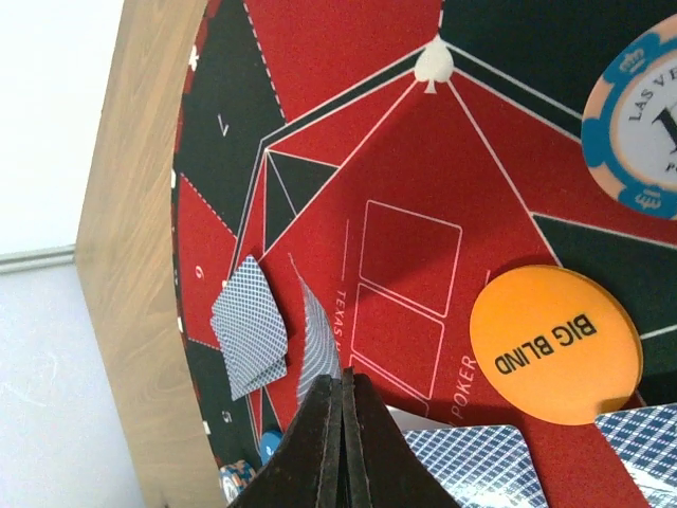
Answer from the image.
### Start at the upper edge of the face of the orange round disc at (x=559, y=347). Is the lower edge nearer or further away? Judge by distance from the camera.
further away

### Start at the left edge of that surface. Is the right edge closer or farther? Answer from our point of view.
closer

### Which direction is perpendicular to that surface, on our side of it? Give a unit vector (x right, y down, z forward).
(-0.73, 0.16, -0.66)

